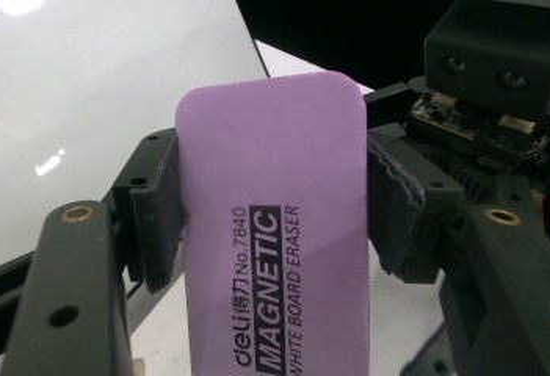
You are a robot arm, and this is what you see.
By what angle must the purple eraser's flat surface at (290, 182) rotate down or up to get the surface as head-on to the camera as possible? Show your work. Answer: Normal (right, down, forward): (-0.18, 0.16, -0.97)
Result: turn it 8 degrees up
